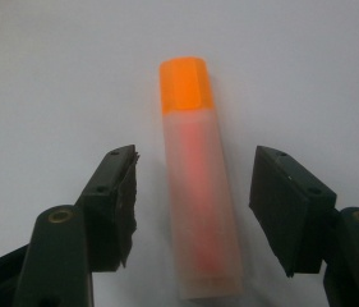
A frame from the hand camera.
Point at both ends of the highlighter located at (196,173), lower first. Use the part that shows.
(213,296) and (181,57)
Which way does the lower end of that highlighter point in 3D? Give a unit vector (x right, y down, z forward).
(0.10, 0.91, -0.41)
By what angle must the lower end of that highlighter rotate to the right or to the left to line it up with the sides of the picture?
turn it left by 8°
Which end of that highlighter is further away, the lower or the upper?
upper
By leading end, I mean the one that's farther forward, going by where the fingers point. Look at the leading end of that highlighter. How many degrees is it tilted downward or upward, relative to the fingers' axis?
up by 47°
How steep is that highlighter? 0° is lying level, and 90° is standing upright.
2°
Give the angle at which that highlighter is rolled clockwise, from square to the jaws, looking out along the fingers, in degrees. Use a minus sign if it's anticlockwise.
-6
